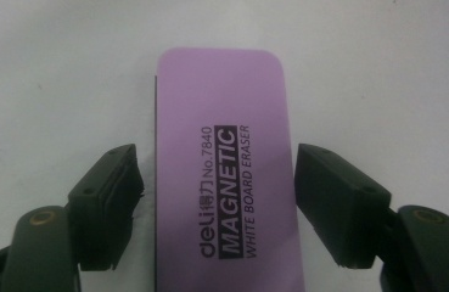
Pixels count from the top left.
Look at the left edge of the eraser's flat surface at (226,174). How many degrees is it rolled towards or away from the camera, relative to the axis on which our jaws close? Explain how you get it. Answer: Normal (right, down, forward): x=0.21, y=-0.20, z=-0.96
Line between the fingertips: x=0.99, y=0.00, z=0.12
Result: Towards the camera by 5°.
